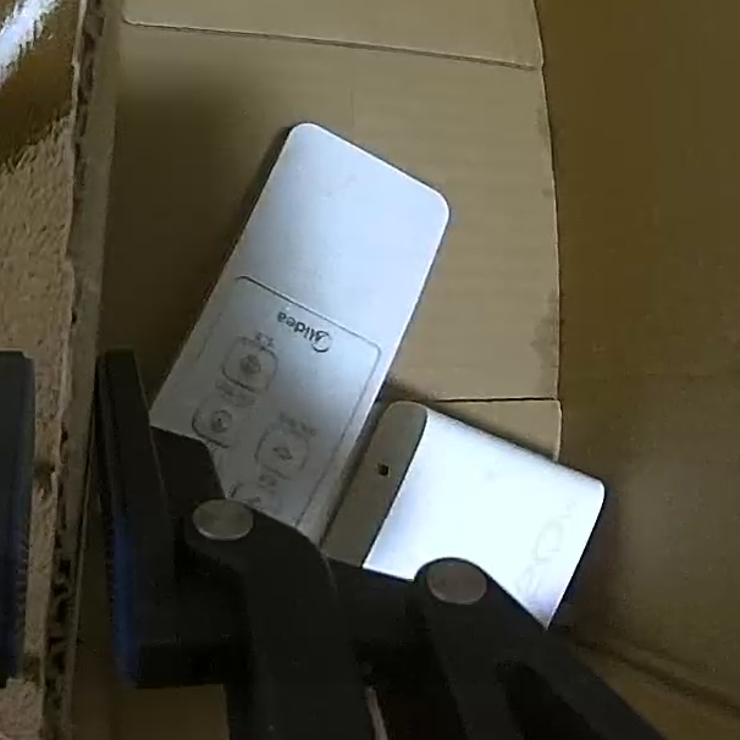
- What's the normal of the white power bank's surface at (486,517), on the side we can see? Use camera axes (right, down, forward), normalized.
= [0.35, -0.01, -0.94]
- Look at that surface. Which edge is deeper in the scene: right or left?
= Right.
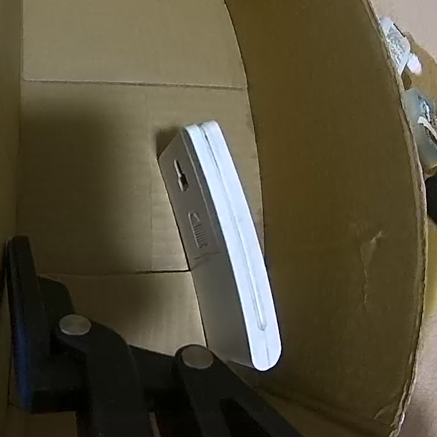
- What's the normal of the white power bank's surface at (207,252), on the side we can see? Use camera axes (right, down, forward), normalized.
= [-0.83, 0.29, -0.47]
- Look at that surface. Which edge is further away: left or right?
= Left.
